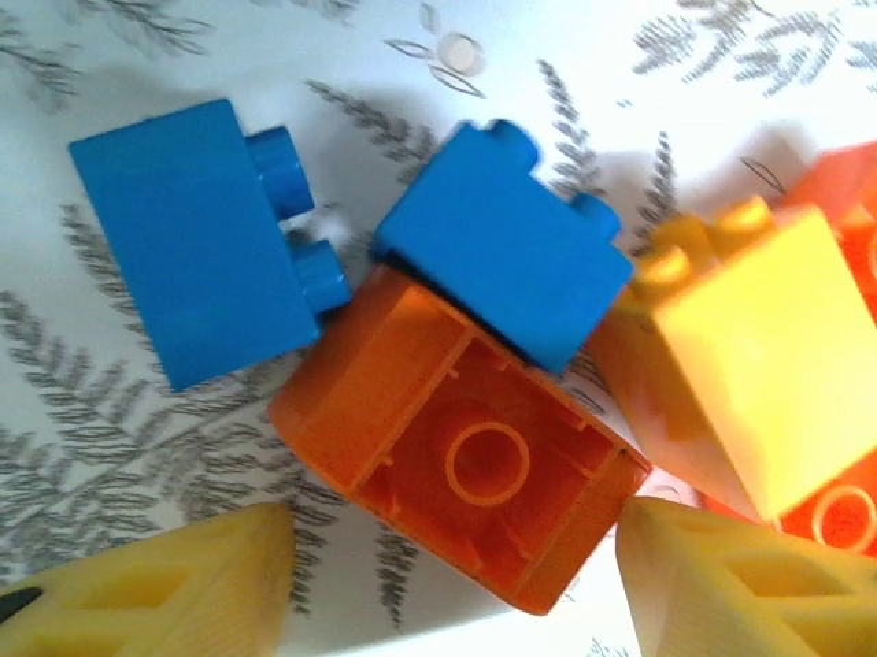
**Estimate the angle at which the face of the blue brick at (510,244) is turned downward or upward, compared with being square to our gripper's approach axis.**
22° up

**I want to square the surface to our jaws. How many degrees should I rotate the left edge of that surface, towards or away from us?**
turn it 10° away from us

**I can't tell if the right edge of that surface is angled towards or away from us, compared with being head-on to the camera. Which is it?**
away

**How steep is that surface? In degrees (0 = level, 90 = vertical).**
1°

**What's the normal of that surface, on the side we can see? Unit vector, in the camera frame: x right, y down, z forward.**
x=0.16, y=0.07, z=-0.98

